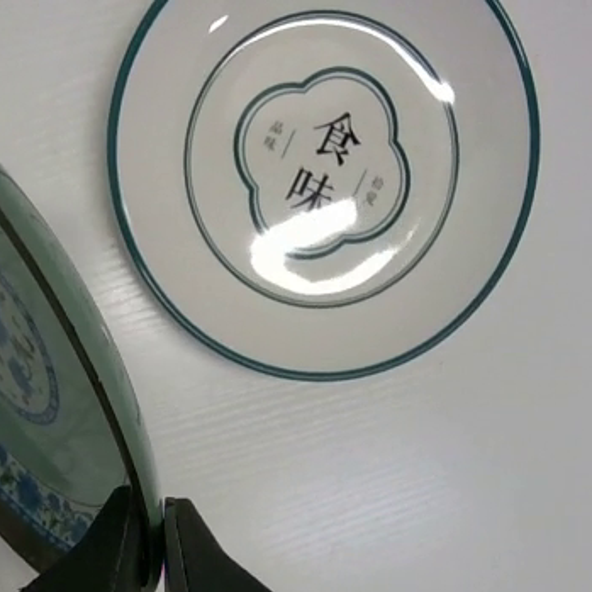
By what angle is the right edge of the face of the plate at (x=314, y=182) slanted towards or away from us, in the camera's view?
20° away

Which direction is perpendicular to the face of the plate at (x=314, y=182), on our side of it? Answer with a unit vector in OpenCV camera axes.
x=0.32, y=0.01, z=-0.95

